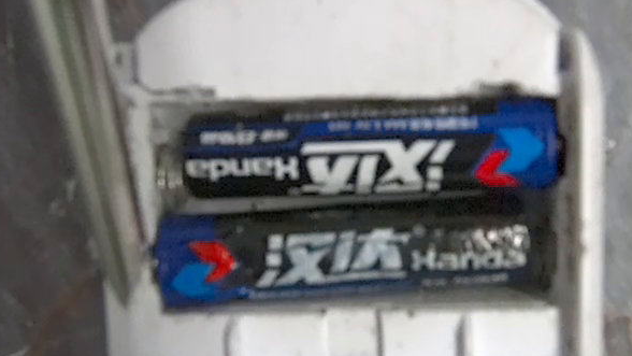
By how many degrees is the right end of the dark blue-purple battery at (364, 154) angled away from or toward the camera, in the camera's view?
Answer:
toward the camera by 3 deg
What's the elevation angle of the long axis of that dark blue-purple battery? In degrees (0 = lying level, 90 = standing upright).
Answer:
2 deg
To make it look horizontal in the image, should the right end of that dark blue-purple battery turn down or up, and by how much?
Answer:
turn it down by 3 deg
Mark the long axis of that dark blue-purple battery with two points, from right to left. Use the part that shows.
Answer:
(560, 144) and (168, 163)
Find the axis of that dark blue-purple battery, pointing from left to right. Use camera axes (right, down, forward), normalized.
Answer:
(0.99, -0.04, -0.11)
